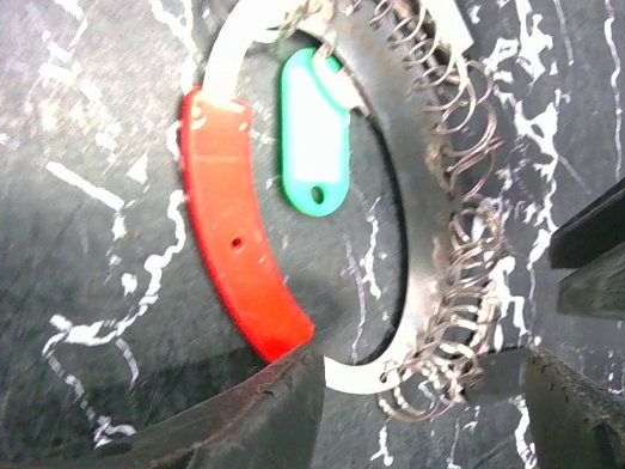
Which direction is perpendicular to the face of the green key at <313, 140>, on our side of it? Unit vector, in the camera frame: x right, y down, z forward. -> (0.49, 0.00, -0.87)
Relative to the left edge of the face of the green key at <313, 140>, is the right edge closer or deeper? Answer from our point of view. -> Deeper
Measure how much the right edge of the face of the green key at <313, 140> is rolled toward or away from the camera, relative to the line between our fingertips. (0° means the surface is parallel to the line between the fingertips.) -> Away by 42 deg
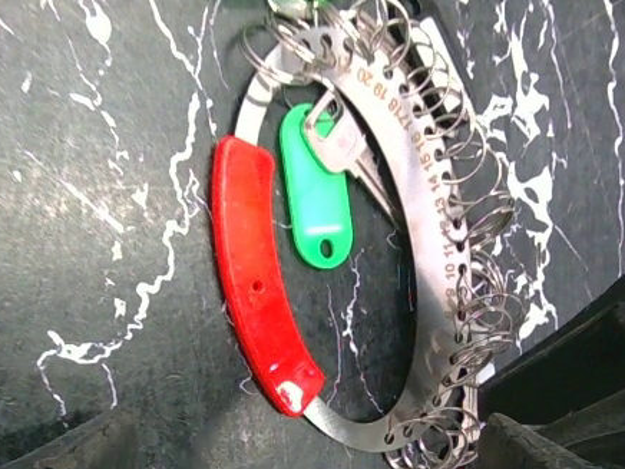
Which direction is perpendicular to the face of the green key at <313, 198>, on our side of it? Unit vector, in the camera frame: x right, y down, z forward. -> (0.58, -0.12, -0.80)
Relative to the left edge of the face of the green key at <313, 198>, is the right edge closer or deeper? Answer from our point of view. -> Deeper
